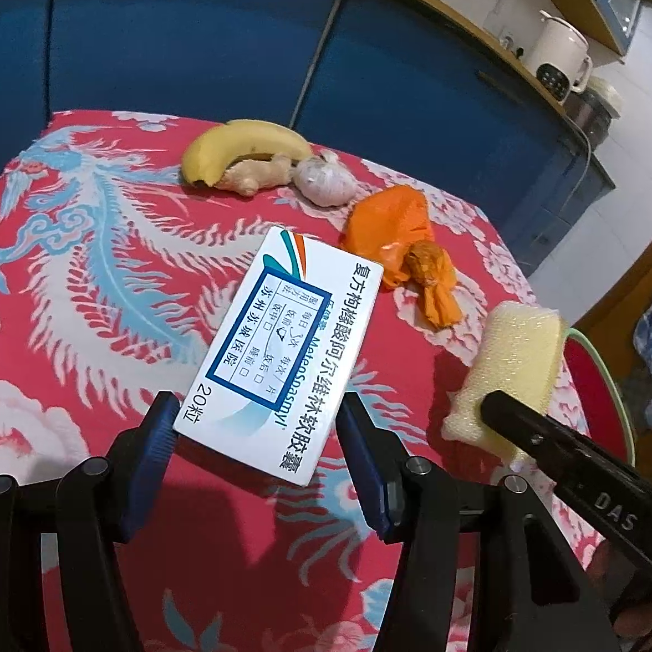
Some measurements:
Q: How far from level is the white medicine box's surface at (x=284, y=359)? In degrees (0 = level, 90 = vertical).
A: 21°
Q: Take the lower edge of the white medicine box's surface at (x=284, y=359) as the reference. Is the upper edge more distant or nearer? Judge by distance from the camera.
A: more distant
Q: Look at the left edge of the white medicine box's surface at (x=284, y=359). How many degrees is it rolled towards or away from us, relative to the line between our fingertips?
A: 0°
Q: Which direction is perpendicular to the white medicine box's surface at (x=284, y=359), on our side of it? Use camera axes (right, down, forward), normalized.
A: (0.18, -0.34, -0.92)
